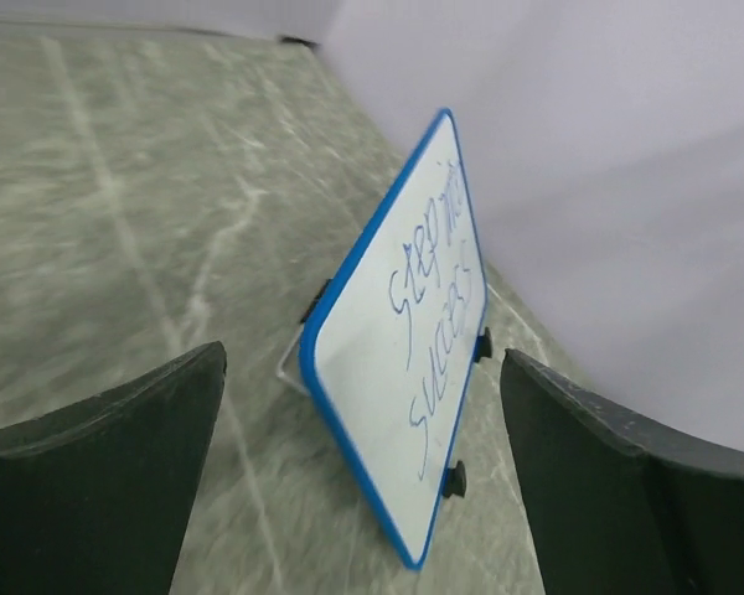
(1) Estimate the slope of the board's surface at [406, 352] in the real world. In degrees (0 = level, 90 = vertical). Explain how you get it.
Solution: Normal (right, down, forward): [0.90, -0.03, -0.43]
Up: [0.53, -0.52, -0.67]
Result: 39 deg
